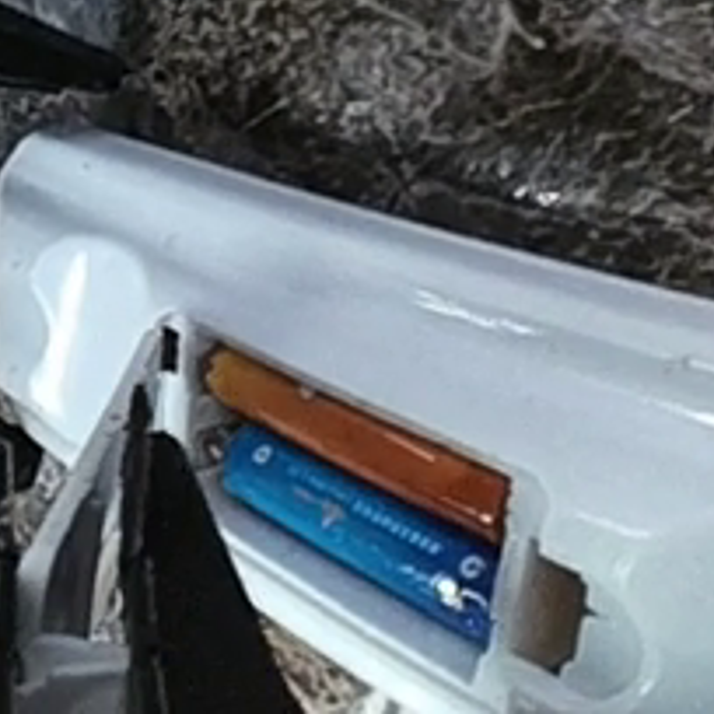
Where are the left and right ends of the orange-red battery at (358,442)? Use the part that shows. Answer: (205,365) and (514,515)
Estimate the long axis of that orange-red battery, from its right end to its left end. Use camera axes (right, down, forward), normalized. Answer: [-0.69, -0.30, 0.66]
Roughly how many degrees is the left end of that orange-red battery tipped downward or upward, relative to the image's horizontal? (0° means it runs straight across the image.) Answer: 26° up
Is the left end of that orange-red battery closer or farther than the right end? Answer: Farther
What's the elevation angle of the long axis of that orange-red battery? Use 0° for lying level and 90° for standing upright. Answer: 0°
